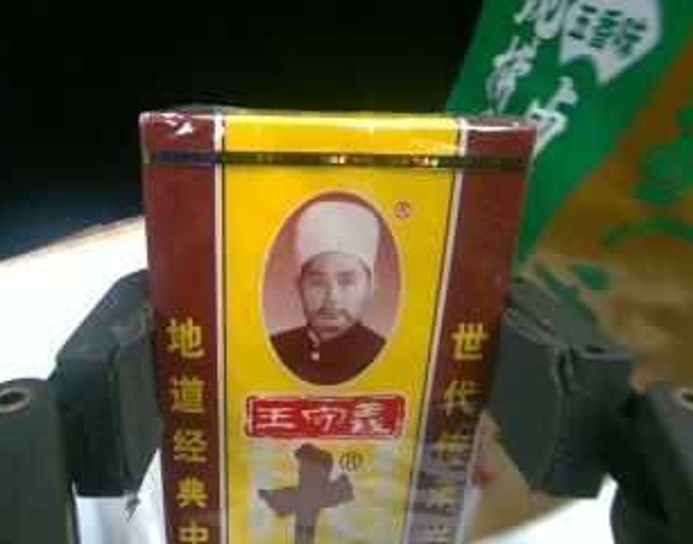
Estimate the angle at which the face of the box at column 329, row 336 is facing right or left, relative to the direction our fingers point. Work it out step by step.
Normal (right, down, forward): x=0.15, y=0.28, z=-0.95
Fingers: x=-0.14, y=-0.31, z=0.94
Result: 0 degrees
